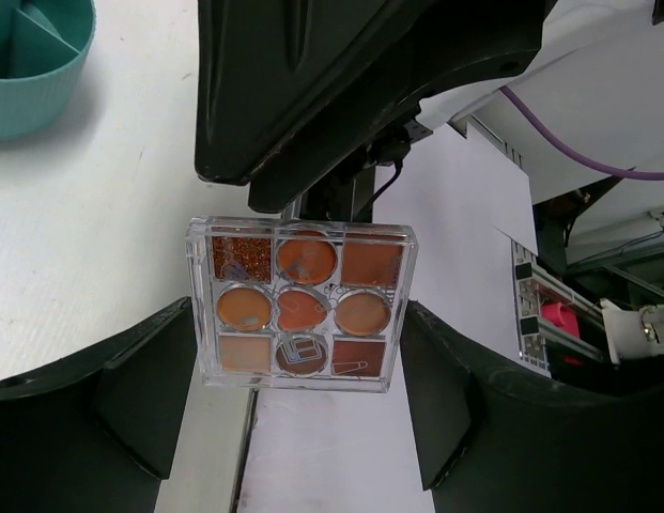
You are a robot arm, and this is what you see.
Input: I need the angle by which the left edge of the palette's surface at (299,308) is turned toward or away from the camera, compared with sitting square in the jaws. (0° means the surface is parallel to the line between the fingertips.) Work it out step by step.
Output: Normal (right, down, forward): x=0.04, y=0.50, z=-0.87
Line between the fingertips: x=1.00, y=0.00, z=0.03
Result: Toward the camera by 1°
